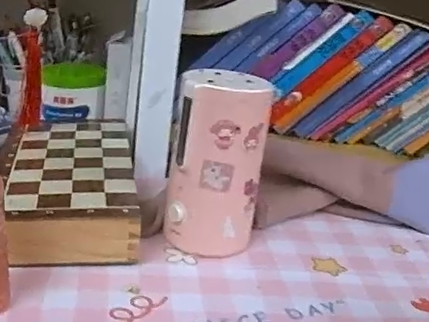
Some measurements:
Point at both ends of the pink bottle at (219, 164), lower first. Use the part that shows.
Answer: (206, 256) and (232, 72)
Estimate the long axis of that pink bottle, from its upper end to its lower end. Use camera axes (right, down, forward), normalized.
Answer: (-0.13, 0.93, 0.34)
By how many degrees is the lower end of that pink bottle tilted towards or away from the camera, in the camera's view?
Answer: 21° away
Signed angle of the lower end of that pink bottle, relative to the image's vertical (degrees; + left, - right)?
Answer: 8
